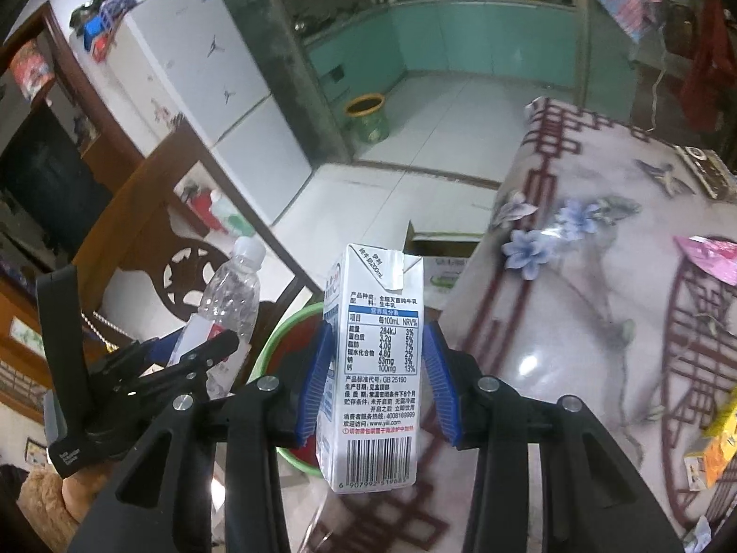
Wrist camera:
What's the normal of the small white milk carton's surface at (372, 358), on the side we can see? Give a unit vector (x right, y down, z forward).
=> (0.30, -0.32, -0.90)
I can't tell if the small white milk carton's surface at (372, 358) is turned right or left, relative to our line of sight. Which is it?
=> right
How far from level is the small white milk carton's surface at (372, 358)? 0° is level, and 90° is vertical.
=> 36 deg
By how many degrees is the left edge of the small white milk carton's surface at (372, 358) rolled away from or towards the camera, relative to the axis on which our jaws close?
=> towards the camera by 19 deg
